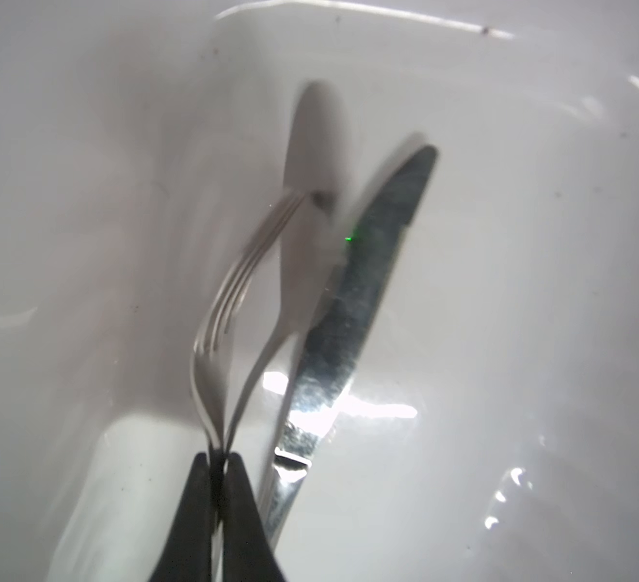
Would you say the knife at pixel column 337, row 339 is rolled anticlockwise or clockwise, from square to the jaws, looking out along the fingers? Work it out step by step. Ends: upper column 413, row 141; lower column 259, row 538
Axis, lower to upper (right, down, forward): [0.33, -0.91, -0.24]
Fingers: [-0.27, -0.46, 0.85]
Result: clockwise
